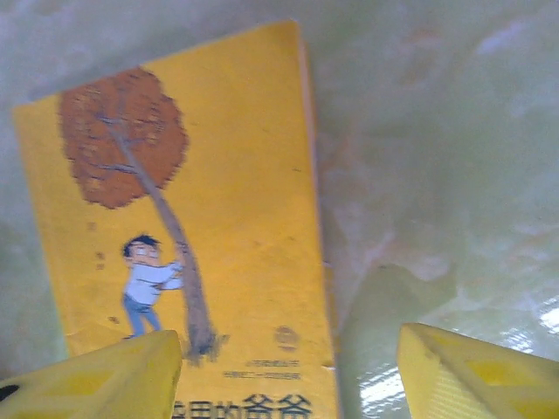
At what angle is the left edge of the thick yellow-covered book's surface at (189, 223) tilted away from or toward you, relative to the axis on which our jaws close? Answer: 19° away from me
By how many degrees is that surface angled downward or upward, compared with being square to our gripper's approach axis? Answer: 15° upward
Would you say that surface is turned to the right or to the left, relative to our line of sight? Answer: To the left
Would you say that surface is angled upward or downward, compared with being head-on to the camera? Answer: Downward
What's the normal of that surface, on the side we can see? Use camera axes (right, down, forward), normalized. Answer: x=-0.33, y=0.16, z=-0.93
